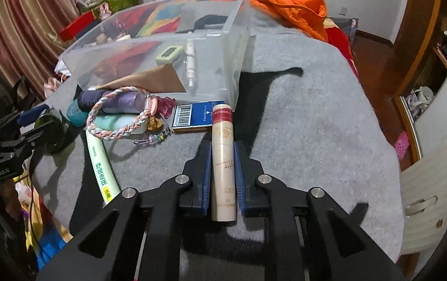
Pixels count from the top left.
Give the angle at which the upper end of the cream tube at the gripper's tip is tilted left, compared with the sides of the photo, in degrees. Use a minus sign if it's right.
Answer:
1
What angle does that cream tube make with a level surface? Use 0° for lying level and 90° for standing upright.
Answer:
10°
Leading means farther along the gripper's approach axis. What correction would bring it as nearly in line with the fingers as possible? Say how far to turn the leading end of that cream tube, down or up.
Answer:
turn it down by 42°
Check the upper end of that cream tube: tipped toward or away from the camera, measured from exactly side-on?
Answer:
away from the camera
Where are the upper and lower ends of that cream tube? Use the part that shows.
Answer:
(222, 104) and (223, 221)
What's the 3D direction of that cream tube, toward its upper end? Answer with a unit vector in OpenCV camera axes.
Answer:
x=-0.01, y=-0.93, z=0.36
